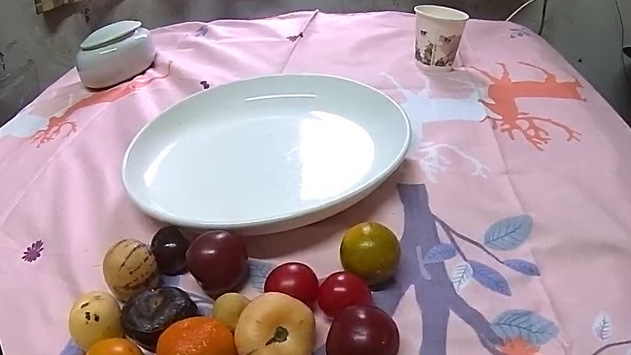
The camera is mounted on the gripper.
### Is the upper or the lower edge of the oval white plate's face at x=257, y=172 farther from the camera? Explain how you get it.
Normal (right, down, forward): (-0.06, -0.80, -0.59)
Result: upper

